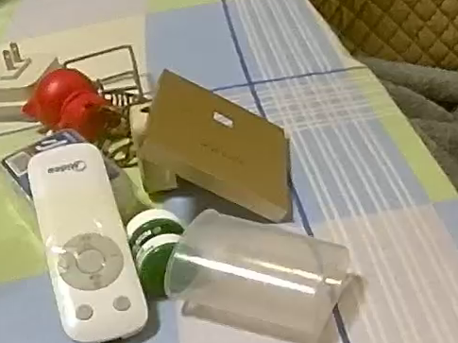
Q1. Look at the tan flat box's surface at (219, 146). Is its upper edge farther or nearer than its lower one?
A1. farther

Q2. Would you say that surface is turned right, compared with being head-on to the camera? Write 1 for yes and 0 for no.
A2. 1

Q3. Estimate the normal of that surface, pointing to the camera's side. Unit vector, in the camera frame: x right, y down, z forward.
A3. x=0.45, y=-0.72, z=-0.54

